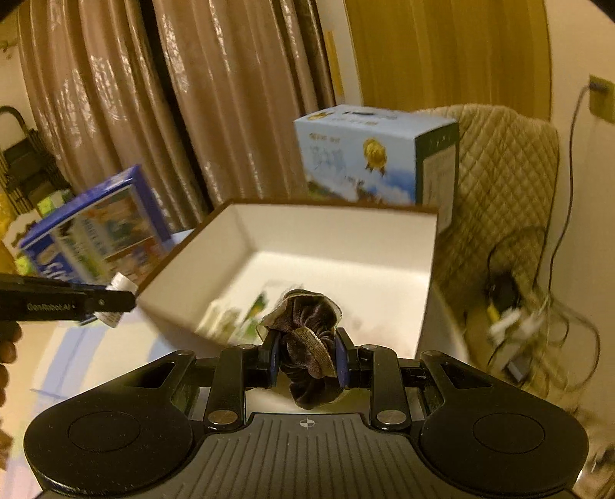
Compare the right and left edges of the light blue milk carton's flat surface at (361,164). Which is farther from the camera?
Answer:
Left
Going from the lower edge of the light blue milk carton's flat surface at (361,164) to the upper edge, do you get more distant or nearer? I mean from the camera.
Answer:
Nearer
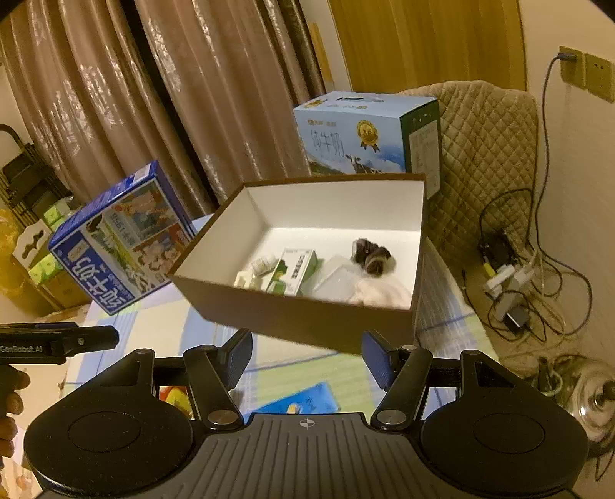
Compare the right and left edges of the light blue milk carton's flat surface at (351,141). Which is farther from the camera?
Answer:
Left
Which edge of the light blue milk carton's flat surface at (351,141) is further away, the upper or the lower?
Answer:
Lower
